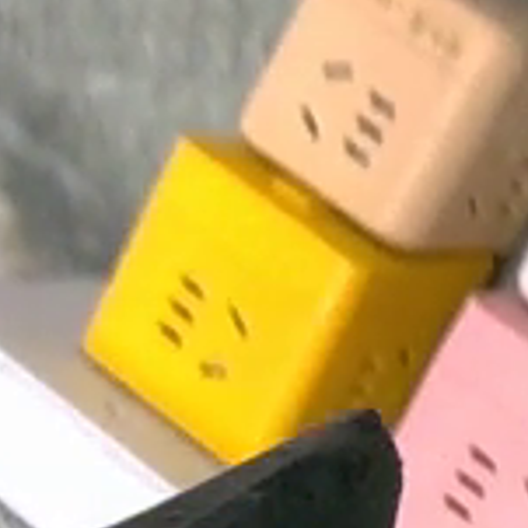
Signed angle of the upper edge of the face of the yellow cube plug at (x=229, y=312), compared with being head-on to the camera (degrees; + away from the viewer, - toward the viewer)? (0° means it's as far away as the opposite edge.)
-2
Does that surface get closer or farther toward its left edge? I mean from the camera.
Farther
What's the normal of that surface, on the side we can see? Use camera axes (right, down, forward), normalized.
[-0.62, 0.00, -0.78]
